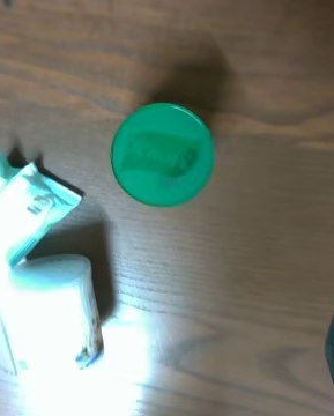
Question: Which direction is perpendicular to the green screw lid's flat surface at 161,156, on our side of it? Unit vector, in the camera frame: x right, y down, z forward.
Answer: [0.01, 0.26, -0.97]

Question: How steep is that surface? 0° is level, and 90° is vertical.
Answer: 4°.

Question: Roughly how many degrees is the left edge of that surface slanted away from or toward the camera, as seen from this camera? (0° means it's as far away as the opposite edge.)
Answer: 0°.

